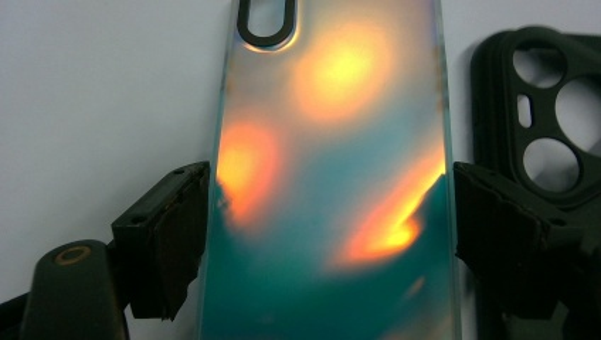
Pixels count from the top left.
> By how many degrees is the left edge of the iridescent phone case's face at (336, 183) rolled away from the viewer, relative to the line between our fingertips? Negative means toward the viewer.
3
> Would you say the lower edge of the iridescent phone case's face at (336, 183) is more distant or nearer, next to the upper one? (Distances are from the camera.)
nearer
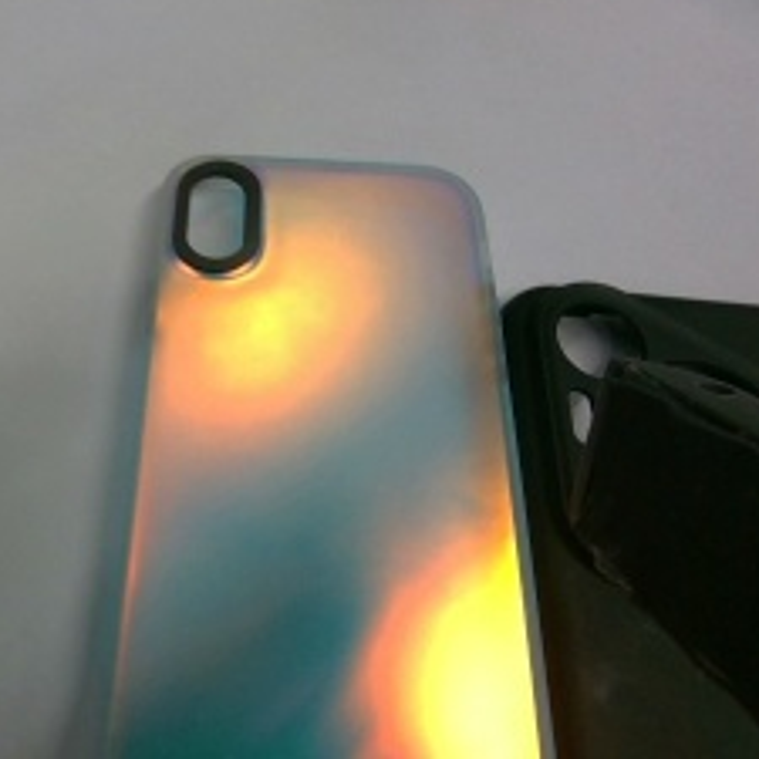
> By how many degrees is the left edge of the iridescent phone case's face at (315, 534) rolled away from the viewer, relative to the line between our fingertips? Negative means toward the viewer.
3
